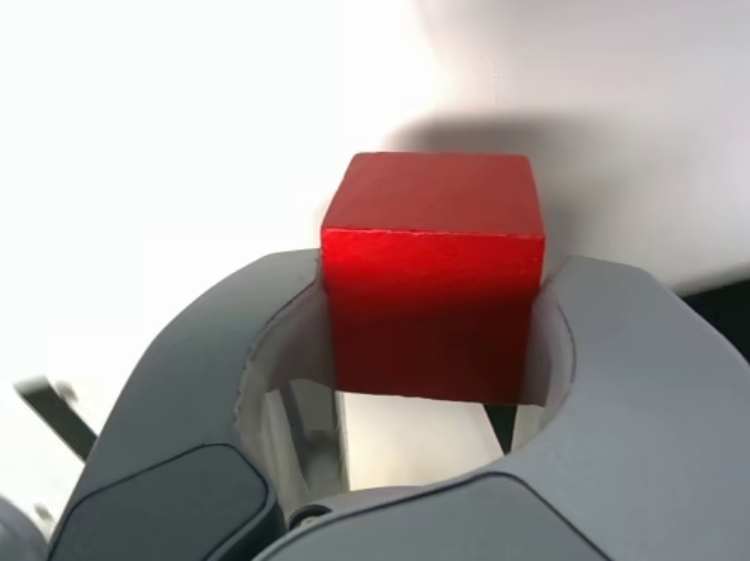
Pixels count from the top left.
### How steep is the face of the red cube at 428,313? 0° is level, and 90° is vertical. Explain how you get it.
Normal (right, down, forward): (-0.15, 0.49, -0.86)
Up: (-0.08, 0.52, -0.85)
Result: 4 degrees

